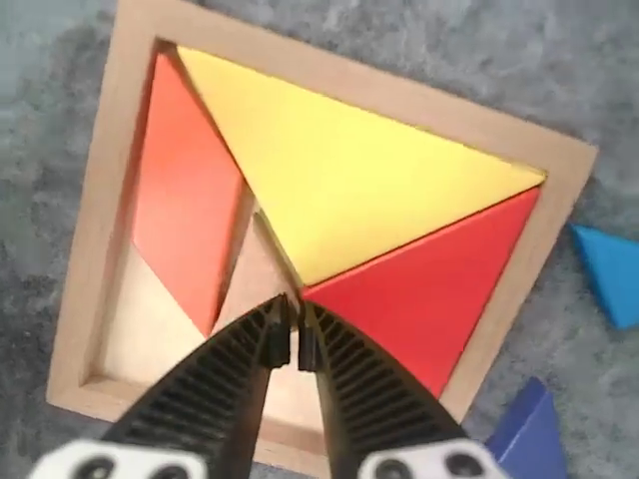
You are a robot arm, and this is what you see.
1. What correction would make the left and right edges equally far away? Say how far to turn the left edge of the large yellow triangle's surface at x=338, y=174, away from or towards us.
turn it 1 degree towards us
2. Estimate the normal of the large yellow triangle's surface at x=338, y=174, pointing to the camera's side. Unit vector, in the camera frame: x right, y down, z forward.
(-0.05, 0.24, -0.97)
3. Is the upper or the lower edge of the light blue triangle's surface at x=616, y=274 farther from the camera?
the lower edge
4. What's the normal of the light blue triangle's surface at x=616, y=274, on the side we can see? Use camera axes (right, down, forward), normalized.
(-0.06, 0.32, -0.95)
